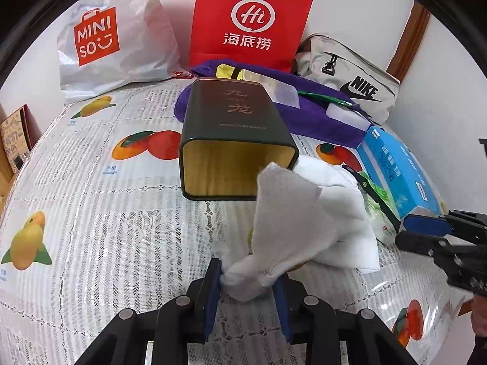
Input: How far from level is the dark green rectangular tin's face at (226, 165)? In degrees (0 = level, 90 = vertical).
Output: 89 deg
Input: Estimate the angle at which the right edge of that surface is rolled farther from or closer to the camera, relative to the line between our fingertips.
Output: farther by 8 deg
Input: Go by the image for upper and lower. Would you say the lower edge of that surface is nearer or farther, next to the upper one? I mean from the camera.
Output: farther
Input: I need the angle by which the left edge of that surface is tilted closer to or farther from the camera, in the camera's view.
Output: closer by 6 deg
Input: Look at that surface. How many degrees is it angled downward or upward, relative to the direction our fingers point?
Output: down by 45 deg
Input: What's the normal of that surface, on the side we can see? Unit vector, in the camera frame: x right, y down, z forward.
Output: (0.13, 0.76, -0.64)
